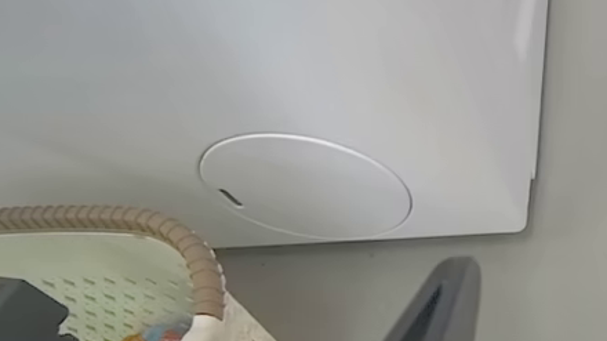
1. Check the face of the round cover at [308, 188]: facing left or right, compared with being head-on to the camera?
left
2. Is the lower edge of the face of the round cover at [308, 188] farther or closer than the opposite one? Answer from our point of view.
farther
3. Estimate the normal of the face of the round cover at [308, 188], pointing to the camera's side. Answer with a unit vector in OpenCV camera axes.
(-0.23, 0.84, -0.49)
